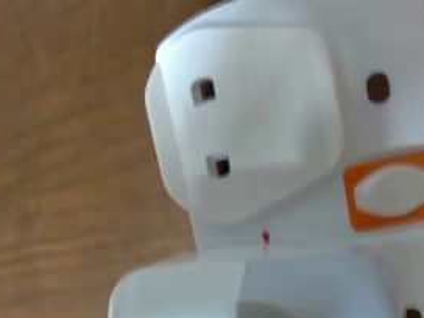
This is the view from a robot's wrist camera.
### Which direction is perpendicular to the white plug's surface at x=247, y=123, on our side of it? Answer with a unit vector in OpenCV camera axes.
x=-0.39, y=0.07, z=-0.92

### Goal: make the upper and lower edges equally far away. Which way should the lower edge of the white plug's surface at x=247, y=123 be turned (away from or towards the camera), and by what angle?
turn it 1 degree towards the camera

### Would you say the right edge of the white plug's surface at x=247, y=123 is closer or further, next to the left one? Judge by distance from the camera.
closer

